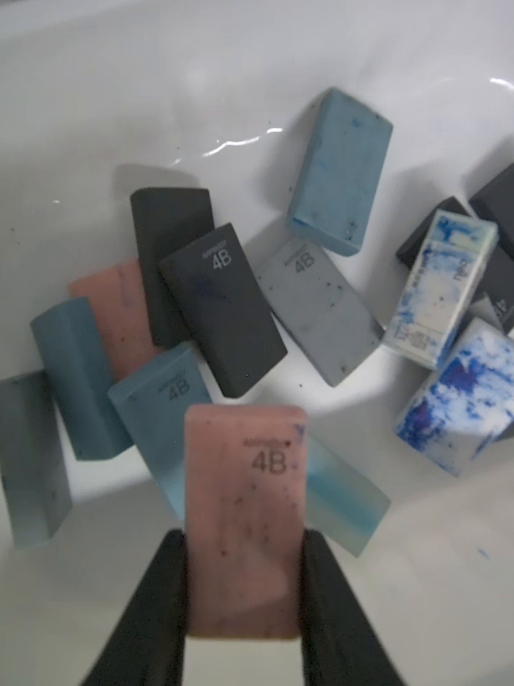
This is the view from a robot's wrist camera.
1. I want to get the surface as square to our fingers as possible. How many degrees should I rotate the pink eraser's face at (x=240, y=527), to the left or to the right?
Turn it to the right by 1°
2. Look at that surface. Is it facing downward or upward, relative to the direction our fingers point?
Upward
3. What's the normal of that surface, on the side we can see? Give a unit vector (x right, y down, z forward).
(0.03, 0.05, -1.00)
